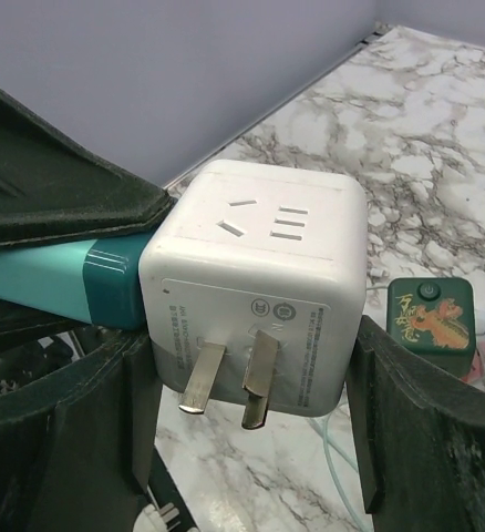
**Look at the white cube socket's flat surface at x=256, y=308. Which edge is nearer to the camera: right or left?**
the right edge

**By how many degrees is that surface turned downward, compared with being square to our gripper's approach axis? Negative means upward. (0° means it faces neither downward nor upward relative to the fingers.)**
-18

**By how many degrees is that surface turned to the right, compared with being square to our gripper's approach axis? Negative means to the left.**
-10

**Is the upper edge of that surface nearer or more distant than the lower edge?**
nearer

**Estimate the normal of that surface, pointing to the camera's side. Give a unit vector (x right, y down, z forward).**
(-0.22, 0.52, -0.83)

